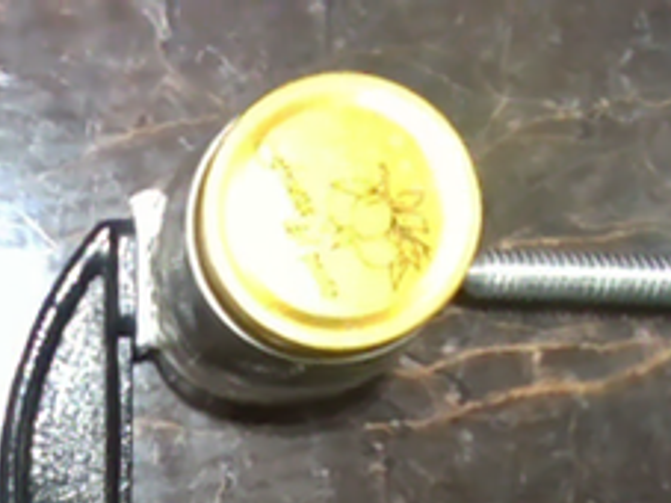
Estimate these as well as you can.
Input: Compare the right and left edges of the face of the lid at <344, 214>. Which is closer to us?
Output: Left.
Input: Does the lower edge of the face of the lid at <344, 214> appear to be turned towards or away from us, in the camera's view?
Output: Towards.
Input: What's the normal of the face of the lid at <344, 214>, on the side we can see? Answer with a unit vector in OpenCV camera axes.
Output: [0.23, -0.20, -0.95]
